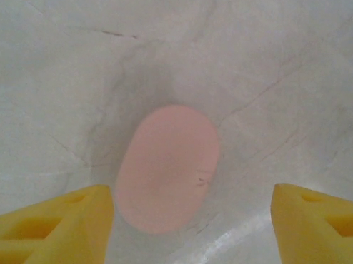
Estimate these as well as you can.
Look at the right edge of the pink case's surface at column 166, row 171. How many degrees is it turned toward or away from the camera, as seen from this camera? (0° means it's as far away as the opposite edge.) Away by 4 deg
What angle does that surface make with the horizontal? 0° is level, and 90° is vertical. 2 deg
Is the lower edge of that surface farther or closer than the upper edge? Farther
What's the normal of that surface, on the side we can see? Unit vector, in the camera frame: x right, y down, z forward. (0.10, 0.19, -0.98)
